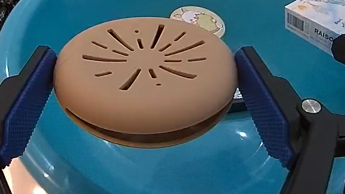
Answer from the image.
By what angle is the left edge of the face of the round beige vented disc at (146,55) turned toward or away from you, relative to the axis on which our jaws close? 1° away
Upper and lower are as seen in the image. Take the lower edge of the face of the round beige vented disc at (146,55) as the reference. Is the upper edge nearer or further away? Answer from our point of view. further away
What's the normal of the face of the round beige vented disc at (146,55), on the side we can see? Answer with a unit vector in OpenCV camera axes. [0.05, -0.63, -0.78]
